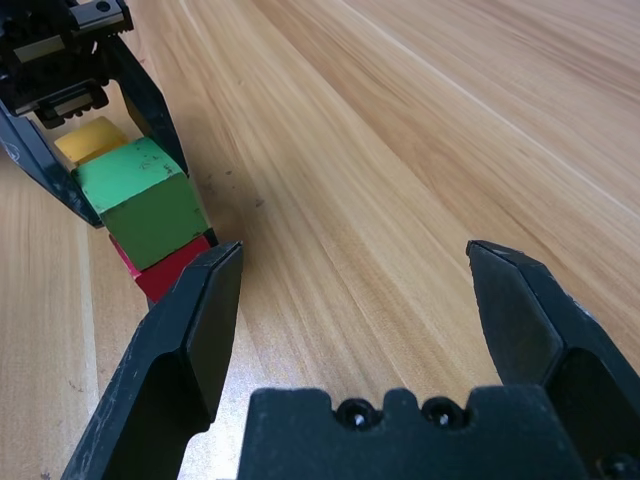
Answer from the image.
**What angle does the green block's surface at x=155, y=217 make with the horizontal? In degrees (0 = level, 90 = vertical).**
86°.

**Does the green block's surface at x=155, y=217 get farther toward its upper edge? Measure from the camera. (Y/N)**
N

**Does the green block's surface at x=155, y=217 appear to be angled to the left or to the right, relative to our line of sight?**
Right.

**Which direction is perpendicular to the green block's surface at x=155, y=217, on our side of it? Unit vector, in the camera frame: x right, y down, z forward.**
[0.62, 0.52, -0.59]

